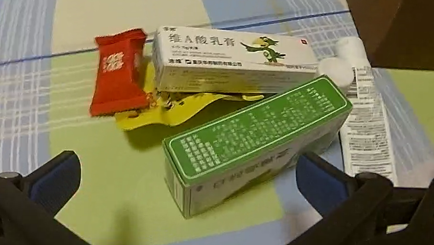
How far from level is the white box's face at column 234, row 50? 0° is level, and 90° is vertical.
13°
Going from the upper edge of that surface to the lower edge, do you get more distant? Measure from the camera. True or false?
false
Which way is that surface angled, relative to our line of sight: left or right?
right
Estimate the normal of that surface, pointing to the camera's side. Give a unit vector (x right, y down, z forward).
(0.30, -0.52, -0.80)
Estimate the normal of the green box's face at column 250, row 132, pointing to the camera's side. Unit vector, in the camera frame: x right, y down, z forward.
(0.11, -0.49, -0.86)
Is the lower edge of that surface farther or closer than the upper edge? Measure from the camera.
closer
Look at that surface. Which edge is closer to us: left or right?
the left edge
